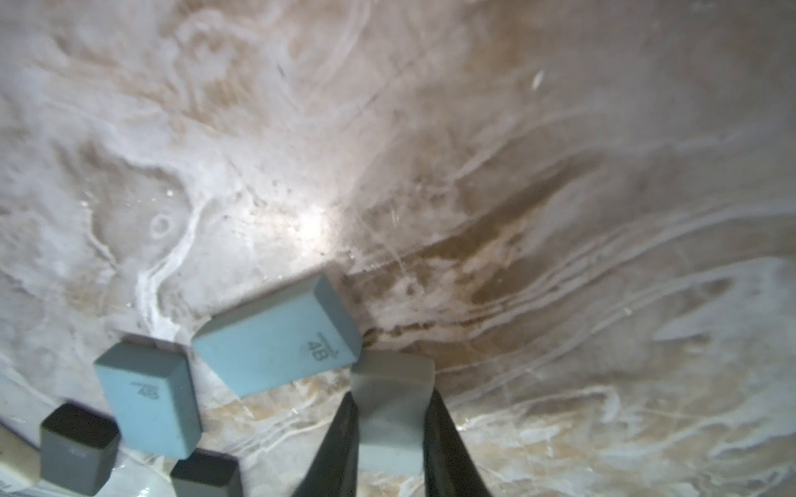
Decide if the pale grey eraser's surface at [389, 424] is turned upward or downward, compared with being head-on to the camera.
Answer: downward
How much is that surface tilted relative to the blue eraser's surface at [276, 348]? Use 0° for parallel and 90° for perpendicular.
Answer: 3°
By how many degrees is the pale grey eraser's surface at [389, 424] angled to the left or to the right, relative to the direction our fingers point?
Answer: to the left by 6°
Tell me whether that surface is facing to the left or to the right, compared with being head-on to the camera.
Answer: to the left
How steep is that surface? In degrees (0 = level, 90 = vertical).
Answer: 4°
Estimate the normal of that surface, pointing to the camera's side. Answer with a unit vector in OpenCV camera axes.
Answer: x=-0.09, y=0.39, z=-0.92
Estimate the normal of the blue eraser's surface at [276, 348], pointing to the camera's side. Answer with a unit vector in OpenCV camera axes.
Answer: x=-0.08, y=0.43, z=-0.90
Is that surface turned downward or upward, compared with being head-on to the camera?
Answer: downward
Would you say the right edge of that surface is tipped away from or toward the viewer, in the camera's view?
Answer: toward the viewer
